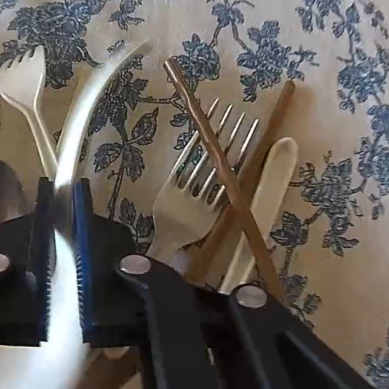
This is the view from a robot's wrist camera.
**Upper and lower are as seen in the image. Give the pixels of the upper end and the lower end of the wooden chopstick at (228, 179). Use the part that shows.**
(167, 59) and (279, 302)

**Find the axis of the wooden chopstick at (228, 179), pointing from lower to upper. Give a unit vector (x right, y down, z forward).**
(-0.38, -0.88, 0.28)

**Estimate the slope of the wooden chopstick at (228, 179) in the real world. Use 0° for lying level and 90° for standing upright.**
5 deg

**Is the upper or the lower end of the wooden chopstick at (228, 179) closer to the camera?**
the lower end

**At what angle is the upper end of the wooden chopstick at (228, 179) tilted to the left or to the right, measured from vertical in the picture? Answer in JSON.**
{"direction": "left", "degrees": 25}

